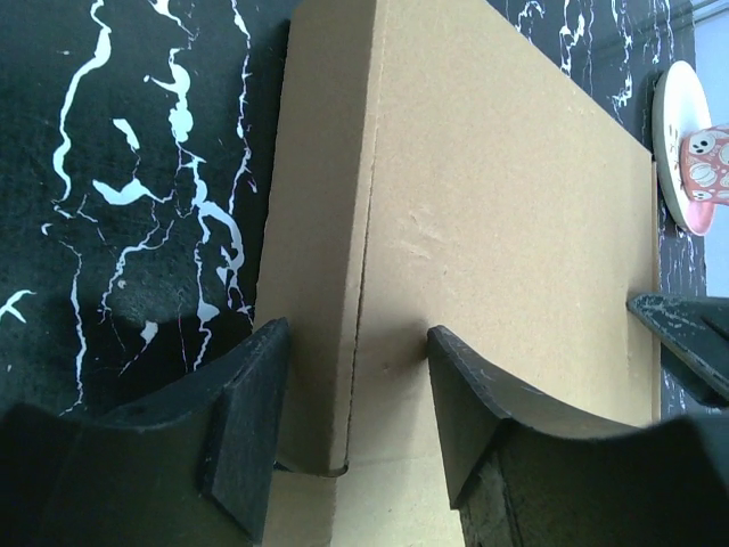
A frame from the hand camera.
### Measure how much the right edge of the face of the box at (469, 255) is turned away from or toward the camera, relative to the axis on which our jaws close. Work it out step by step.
Normal (right, down, forward): [0.64, -0.05, -0.77]
Line between the fingertips: [1.00, 0.01, 0.00]
Result: 39° away

